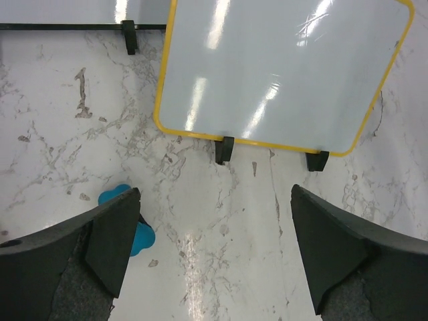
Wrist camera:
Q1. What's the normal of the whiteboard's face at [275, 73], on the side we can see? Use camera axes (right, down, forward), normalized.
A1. (0.27, 0.40, -0.88)

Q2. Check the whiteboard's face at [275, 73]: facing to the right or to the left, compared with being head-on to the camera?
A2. right

